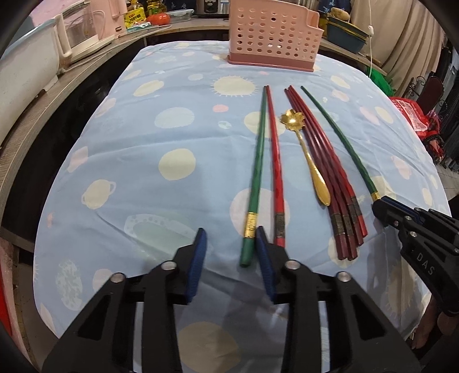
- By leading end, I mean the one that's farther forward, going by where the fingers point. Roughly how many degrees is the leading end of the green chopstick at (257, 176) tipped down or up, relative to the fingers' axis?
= 44 deg up.
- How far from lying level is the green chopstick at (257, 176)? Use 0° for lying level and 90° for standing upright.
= 1 deg.
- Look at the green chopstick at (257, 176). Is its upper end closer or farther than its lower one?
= Farther.
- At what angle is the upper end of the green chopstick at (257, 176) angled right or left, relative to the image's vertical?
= 7 deg right.
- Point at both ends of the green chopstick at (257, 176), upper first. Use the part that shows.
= (264, 86) and (244, 267)
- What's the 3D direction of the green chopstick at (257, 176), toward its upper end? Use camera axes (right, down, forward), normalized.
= [0.18, -0.85, 0.50]
